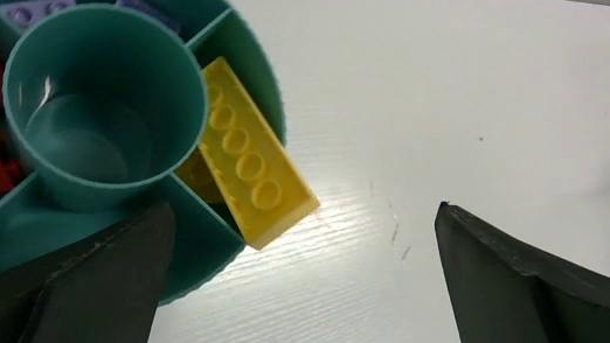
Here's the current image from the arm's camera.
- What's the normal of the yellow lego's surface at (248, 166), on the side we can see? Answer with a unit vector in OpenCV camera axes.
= (-0.35, -0.19, -0.92)
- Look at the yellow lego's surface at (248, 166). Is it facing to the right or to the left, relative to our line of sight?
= To the left
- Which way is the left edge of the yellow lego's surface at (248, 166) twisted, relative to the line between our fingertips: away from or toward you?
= Away from me
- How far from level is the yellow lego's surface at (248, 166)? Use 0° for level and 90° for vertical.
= 49 deg
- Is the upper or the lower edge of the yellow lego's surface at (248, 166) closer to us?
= The lower edge
